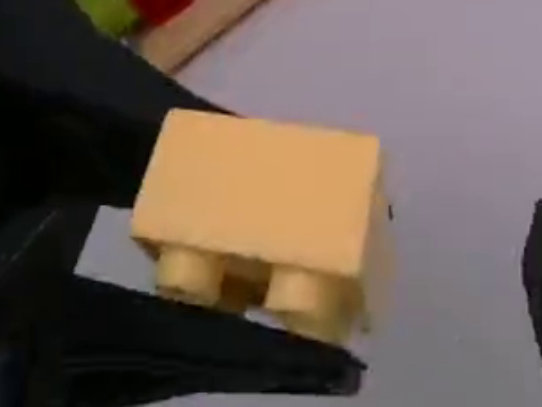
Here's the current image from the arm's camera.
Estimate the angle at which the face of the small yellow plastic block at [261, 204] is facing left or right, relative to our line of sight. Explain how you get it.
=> Normal (right, down, forward): [-0.15, -0.34, -0.93]
Result: 10° left
